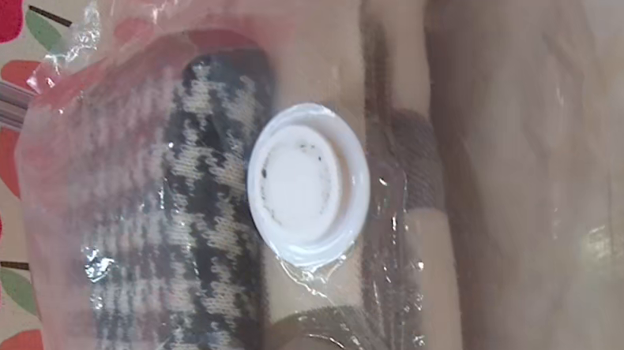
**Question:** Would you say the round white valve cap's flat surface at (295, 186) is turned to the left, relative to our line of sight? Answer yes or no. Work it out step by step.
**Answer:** Normal (right, down, forward): [-0.47, -0.22, -0.85]
Result: yes

